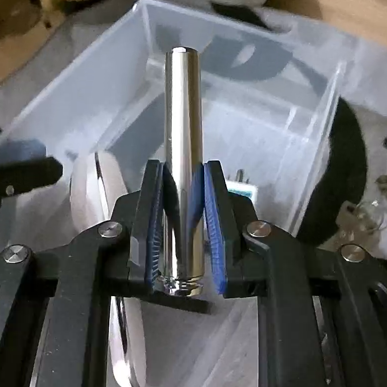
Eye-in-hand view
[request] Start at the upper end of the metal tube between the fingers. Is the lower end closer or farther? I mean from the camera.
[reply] closer
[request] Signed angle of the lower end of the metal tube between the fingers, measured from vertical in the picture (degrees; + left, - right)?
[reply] -1
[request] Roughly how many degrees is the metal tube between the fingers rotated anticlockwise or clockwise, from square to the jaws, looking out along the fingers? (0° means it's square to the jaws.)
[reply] 1° anticlockwise
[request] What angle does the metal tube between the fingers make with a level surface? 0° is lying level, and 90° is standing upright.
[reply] 19°
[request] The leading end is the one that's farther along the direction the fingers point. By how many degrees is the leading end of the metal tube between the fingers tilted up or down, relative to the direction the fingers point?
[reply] 52° up
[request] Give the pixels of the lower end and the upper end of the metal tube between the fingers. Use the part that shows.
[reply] (184, 295) and (182, 47)
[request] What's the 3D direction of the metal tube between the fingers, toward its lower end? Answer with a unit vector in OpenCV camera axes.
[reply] [0.02, 1.00, -0.08]
